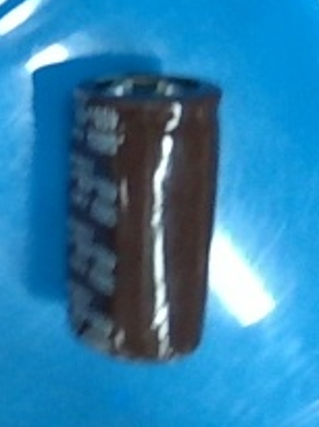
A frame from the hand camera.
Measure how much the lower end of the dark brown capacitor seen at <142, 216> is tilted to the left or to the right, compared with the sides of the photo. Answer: 2 degrees left.
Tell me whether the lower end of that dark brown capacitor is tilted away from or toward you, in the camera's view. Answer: Away.
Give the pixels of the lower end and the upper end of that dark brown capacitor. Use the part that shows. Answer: <137, 359> and <147, 75>
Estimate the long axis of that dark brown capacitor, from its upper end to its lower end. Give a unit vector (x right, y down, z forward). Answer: (-0.04, 0.93, 0.36)
